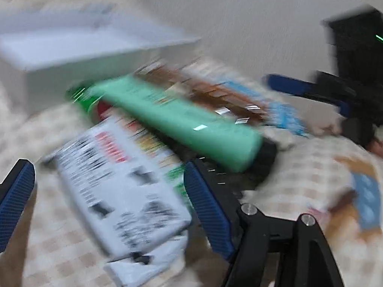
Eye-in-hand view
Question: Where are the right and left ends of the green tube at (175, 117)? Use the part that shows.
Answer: (255, 159) and (93, 76)

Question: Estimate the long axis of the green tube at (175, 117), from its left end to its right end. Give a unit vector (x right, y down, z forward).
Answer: (0.88, 0.47, -0.09)

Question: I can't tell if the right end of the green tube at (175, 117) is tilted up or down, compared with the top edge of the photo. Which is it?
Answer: Down

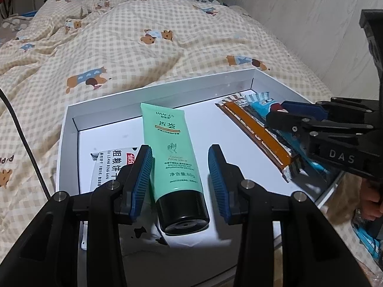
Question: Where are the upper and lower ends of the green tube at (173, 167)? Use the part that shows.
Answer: (161, 99) and (186, 233)

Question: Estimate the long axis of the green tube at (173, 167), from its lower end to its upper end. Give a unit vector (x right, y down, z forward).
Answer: (-0.21, -0.63, 0.75)

